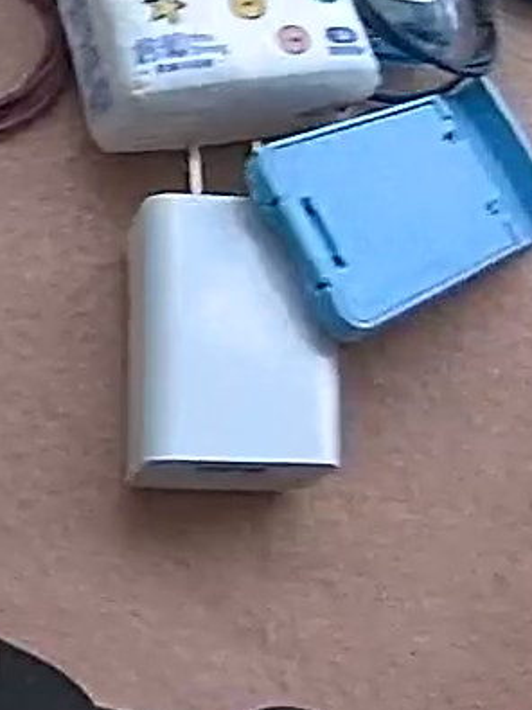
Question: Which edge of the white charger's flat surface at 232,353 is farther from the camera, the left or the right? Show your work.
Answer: Normal (right, down, forward): x=0.29, y=-0.27, z=-0.92
Result: Right.

